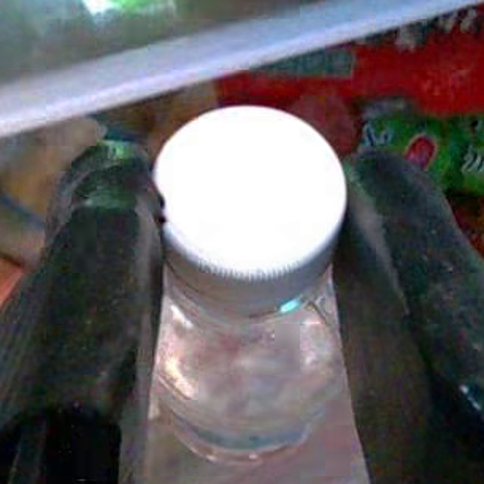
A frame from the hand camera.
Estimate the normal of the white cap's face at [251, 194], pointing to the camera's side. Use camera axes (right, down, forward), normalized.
(-0.02, -0.44, -0.90)
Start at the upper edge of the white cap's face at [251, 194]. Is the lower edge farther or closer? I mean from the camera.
closer
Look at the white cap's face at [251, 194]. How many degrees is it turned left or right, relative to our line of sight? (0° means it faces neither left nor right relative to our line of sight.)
0 degrees
